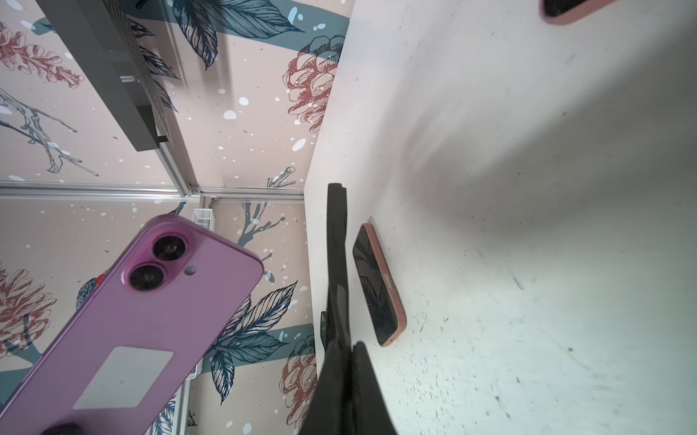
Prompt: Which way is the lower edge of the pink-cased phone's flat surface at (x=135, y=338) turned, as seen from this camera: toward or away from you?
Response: away

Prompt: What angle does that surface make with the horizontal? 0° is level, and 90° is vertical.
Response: 80 degrees

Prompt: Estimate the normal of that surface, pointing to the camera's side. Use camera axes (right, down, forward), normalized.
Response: x=0.47, y=0.37, z=-0.80

